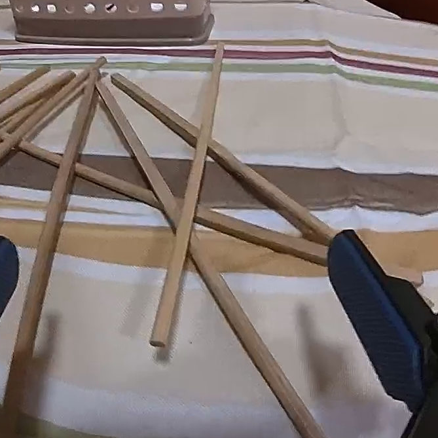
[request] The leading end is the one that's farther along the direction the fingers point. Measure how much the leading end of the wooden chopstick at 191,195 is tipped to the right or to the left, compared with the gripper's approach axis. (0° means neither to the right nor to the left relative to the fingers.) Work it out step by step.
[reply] Ends: upper 221,43; lower 157,347
Axis, lower to upper (right, down, forward): (0.10, -0.77, 0.63)
Fingers: (-0.11, -0.46, 0.88)
Result: 12 degrees right
